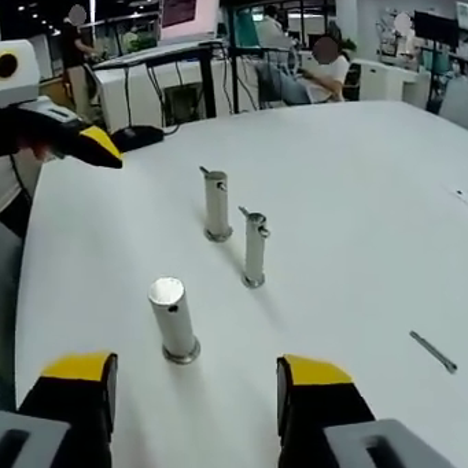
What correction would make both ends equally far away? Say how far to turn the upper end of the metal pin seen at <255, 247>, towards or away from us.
Turn it away from us by 42 deg.

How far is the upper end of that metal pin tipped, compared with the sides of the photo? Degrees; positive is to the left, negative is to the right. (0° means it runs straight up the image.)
-3

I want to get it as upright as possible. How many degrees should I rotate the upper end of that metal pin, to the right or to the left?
0 deg.

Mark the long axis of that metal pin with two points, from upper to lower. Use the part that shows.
<257, 207> and <252, 287>

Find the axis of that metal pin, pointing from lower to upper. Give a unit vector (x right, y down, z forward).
(-0.01, -0.79, -0.62)

